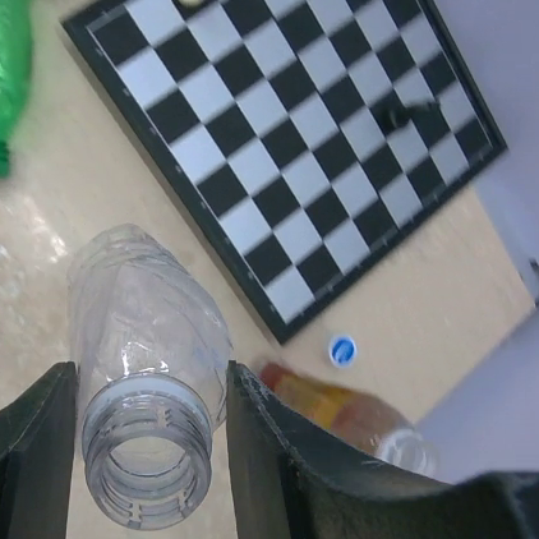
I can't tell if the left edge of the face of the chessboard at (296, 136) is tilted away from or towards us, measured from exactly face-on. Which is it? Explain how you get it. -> Normal (right, down, forward): [0.47, -0.03, -0.88]
Result: Towards us
